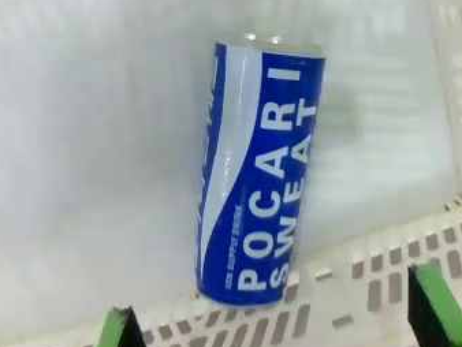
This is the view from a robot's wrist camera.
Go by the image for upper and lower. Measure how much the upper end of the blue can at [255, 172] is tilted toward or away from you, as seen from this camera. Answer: 22 degrees toward me.
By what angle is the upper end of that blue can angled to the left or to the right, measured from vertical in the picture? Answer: 7 degrees to the right.
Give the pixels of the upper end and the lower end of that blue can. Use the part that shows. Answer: [272, 38] and [239, 306]
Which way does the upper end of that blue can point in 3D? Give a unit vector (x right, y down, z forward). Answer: x=0.10, y=-0.93, z=-0.35
